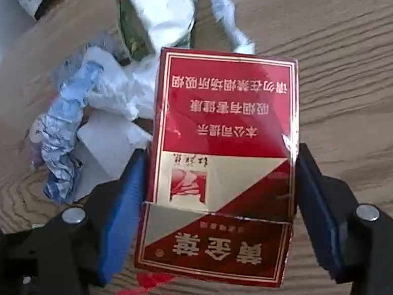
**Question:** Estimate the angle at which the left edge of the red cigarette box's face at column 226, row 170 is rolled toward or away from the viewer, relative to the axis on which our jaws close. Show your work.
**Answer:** Normal (right, down, forward): [-0.13, -0.05, -0.99]
Line between the fingertips: [1.00, 0.01, -0.07]
Result: 4° away.

